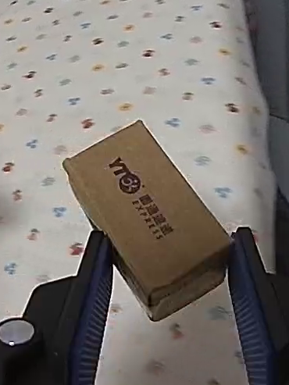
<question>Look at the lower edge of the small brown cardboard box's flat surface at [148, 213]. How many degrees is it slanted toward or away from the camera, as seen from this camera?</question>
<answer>27 deg toward.</answer>
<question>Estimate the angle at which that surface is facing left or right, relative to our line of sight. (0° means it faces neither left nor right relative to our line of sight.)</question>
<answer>6 deg left.</answer>
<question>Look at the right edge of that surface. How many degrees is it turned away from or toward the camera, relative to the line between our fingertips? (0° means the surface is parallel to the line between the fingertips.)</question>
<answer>4 deg toward.</answer>
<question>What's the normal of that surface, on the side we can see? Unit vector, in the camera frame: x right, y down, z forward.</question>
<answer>[-0.10, -0.49, -0.87]</answer>
